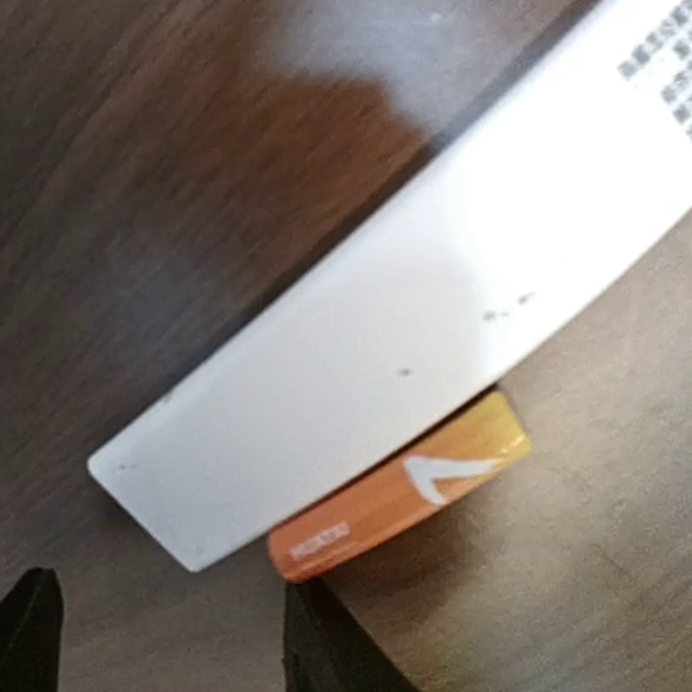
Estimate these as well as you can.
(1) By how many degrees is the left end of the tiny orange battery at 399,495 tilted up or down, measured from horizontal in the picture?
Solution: down by 32 deg
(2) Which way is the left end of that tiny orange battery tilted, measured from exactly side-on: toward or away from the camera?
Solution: away from the camera
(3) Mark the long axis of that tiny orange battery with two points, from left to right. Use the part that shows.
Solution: 276,565 and 517,416
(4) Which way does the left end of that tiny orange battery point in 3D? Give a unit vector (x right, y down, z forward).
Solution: (-0.78, 0.59, 0.21)
